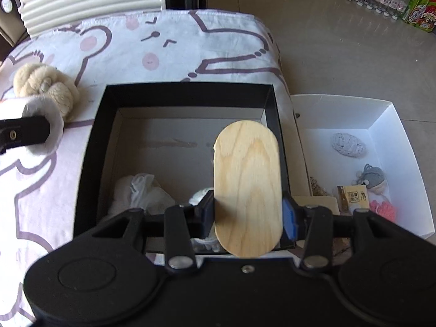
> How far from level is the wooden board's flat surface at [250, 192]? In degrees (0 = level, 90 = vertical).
15°
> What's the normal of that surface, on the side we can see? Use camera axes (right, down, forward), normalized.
x=-0.14, y=-0.18, z=-0.97
